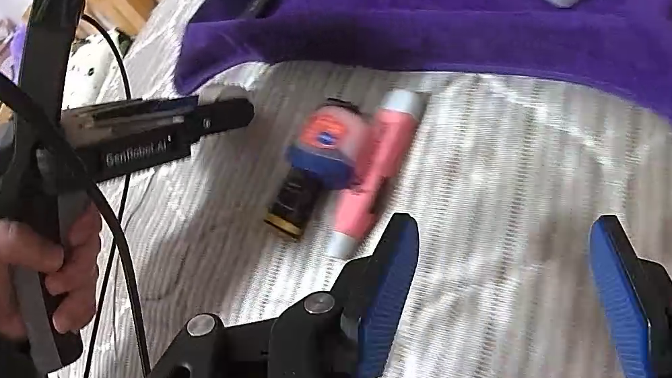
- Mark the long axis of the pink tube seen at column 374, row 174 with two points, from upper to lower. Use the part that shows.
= column 412, row 89 and column 339, row 259
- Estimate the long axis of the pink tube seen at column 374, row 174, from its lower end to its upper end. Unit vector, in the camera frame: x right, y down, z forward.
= (0.41, -0.90, 0.12)
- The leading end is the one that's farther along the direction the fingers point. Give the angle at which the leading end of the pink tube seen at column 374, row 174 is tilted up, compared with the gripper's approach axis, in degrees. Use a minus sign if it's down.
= 49
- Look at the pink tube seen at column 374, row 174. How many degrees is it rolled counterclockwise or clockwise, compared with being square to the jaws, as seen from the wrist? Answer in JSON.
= {"direction": "clockwise", "degrees": 22}
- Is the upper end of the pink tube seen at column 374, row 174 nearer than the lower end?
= no
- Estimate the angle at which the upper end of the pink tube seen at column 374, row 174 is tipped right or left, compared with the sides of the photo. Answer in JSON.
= {"direction": "right", "degrees": 23}
